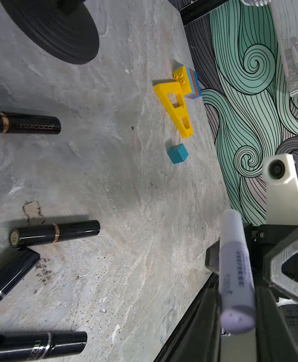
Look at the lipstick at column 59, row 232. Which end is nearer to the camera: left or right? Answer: The left end
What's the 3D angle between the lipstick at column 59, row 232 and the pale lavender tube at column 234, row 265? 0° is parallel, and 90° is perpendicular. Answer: 32 deg
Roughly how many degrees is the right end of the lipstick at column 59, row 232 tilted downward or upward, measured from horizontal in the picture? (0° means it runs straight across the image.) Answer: 8 deg upward
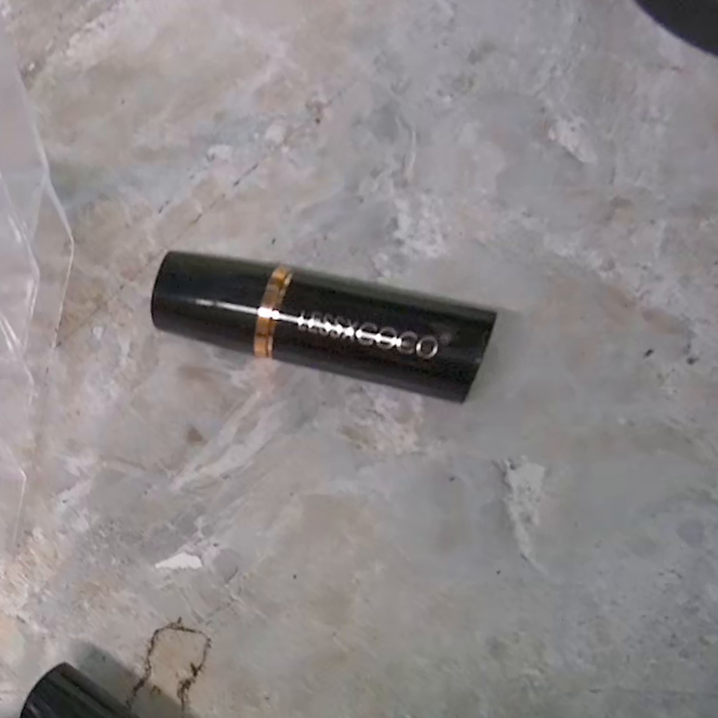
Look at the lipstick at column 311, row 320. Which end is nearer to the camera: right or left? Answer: The right end
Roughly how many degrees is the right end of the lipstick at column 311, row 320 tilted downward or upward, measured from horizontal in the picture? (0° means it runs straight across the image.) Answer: 13 deg downward
